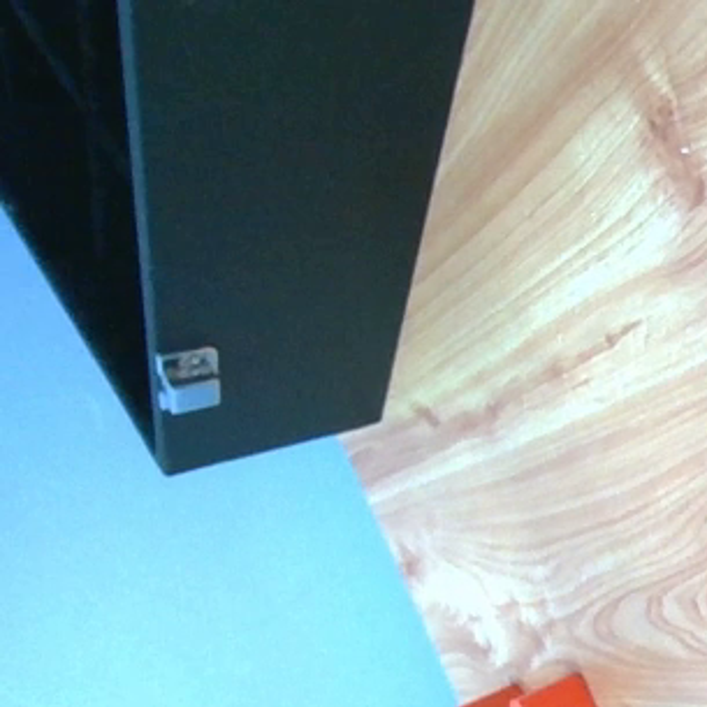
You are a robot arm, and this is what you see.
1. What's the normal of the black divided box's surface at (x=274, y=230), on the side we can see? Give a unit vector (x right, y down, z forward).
[0.42, 0.77, -0.49]
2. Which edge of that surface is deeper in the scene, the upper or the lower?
The lower edge.
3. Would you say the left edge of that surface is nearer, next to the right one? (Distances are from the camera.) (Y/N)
Y
